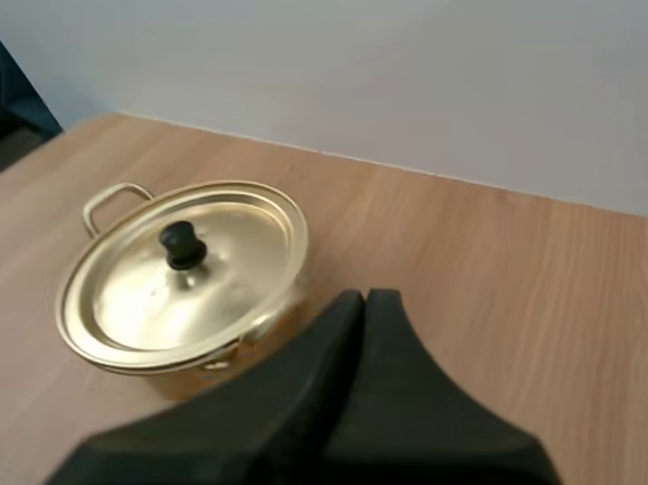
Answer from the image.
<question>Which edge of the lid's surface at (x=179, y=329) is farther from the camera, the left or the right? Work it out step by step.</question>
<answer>Normal (right, down, forward): x=-0.22, y=-0.69, z=-0.68
Result: left</answer>
